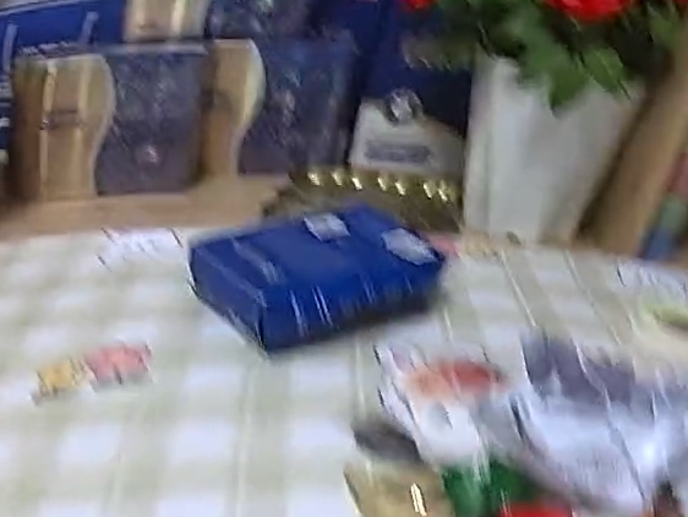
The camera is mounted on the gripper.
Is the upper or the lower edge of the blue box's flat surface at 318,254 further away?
Upper.
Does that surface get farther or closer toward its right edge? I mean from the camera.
Farther.
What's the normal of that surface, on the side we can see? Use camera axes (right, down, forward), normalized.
[0.12, -0.92, -0.38]
